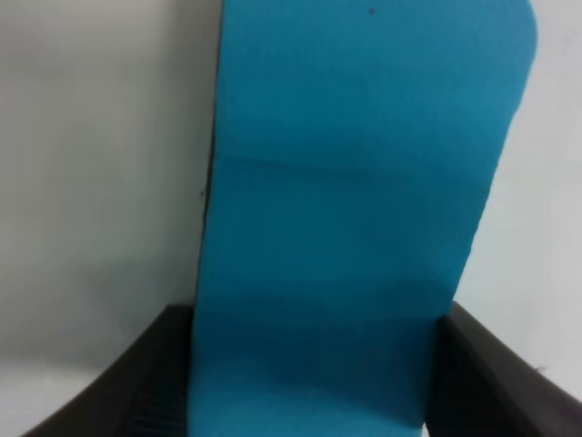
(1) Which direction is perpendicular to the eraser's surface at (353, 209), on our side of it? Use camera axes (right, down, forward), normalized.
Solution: x=0.08, y=0.28, z=-0.96
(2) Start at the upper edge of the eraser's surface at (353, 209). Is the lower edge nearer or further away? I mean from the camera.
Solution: further away
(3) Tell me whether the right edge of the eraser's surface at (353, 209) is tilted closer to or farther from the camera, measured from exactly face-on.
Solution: farther from the camera
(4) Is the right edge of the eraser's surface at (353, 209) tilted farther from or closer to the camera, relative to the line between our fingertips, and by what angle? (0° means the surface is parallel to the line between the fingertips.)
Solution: 4 deg farther from the camera
